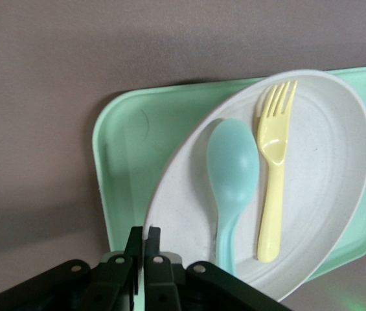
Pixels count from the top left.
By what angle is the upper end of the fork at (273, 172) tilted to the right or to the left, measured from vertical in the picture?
2 deg right

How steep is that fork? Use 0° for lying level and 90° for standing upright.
1 deg

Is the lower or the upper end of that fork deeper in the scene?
Lower

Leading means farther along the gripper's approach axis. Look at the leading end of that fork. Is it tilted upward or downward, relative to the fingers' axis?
Down

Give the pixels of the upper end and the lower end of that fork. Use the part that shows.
(276, 82) and (270, 263)

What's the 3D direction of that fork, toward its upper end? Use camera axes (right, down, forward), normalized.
(-0.11, -0.91, -0.39)

